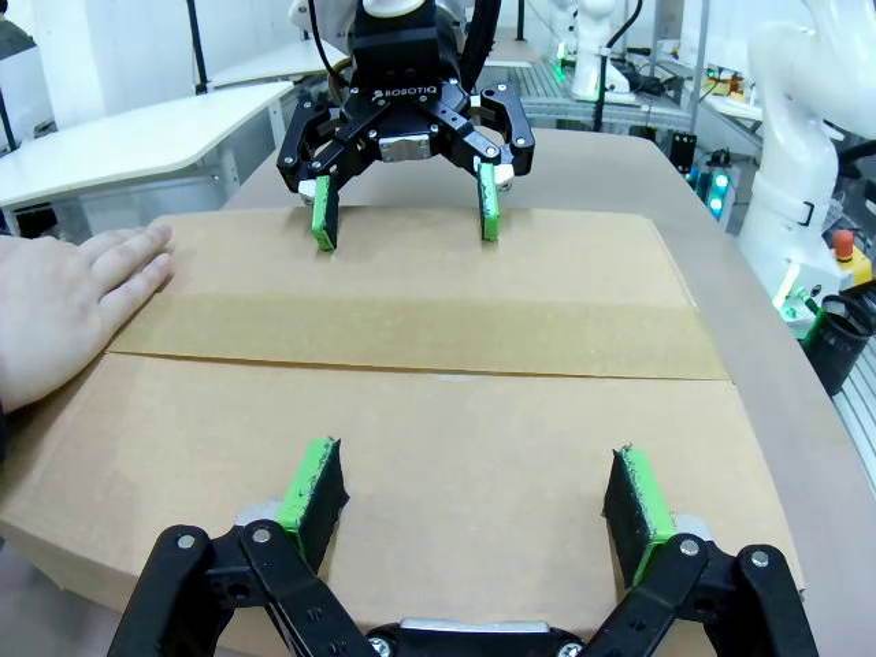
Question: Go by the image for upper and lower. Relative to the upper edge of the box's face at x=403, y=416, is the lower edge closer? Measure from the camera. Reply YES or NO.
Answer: YES

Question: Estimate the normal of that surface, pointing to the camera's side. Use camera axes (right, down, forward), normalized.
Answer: [-0.03, -0.77, -0.64]

